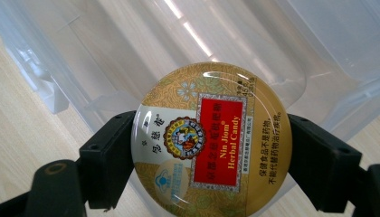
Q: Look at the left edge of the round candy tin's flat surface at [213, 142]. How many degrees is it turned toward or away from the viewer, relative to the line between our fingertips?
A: away by 3°
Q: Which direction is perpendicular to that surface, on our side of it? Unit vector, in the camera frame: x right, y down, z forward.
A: x=-0.03, y=-0.04, z=-1.00
